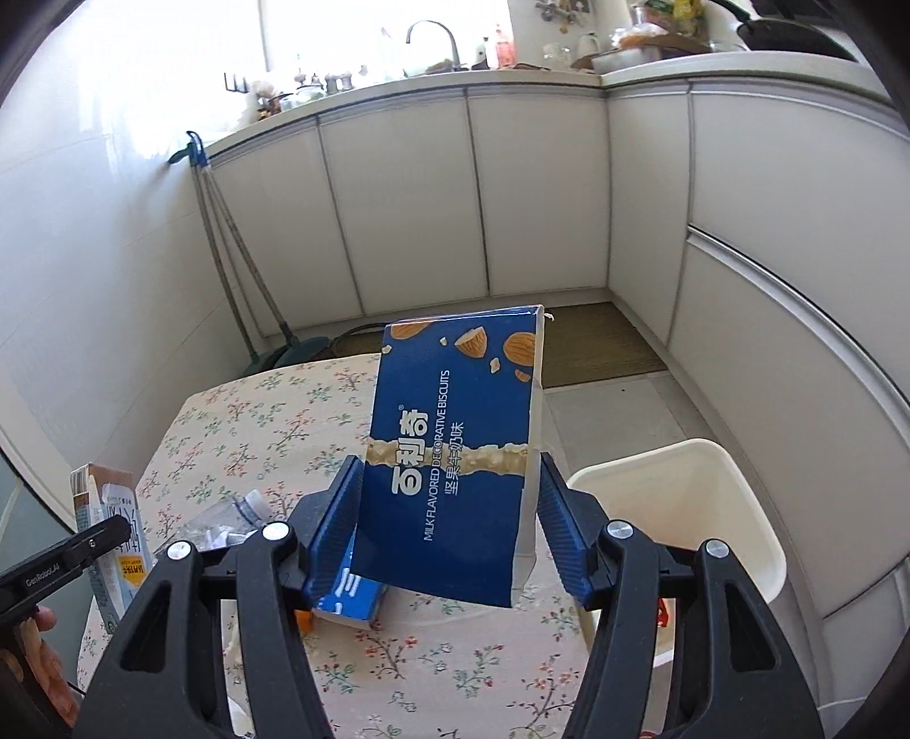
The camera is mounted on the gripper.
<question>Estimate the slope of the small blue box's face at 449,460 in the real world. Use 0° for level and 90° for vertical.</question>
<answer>32°</answer>
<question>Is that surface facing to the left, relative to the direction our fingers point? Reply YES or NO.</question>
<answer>YES</answer>
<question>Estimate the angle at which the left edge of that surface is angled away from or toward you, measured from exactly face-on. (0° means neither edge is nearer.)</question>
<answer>22° away</answer>
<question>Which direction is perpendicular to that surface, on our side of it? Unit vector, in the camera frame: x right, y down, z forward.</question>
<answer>x=-0.36, y=-0.31, z=-0.88</answer>
